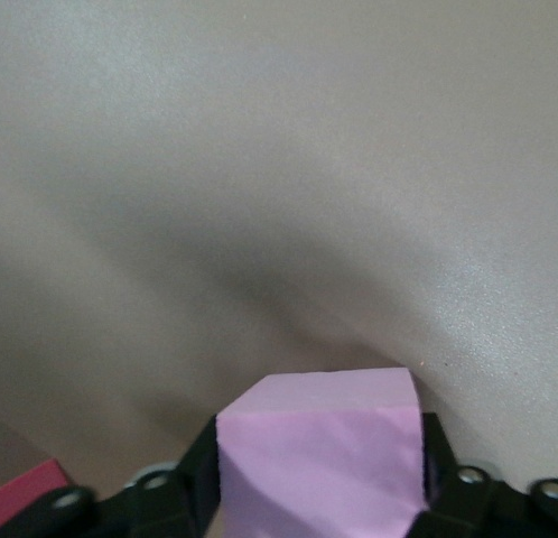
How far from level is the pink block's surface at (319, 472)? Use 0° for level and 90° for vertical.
3°
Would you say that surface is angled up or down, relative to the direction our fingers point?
up
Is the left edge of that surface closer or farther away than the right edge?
farther away
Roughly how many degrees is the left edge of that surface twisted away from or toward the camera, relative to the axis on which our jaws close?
away by 4°
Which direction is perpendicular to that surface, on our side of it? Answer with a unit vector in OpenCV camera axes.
x=-0.24, y=-0.07, z=-0.97
